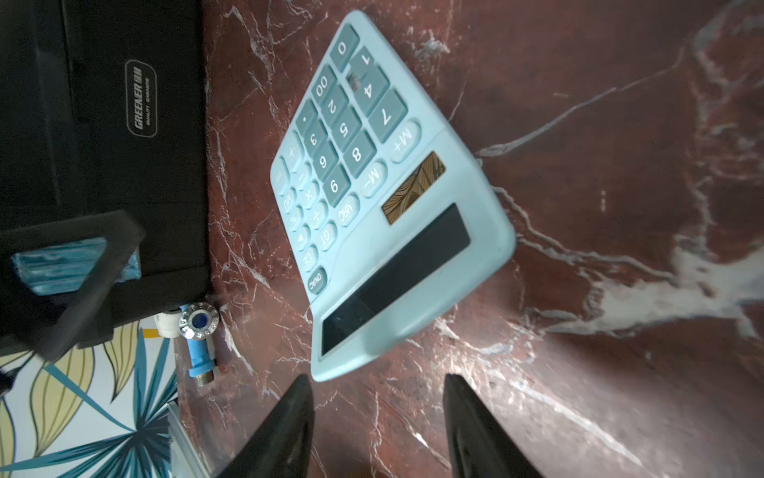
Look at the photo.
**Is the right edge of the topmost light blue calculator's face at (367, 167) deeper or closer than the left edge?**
Closer.

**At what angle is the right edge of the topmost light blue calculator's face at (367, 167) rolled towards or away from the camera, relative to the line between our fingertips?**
Towards by 42°.

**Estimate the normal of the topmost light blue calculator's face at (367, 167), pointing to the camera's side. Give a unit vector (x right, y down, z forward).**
x=-0.66, y=0.00, z=-0.75

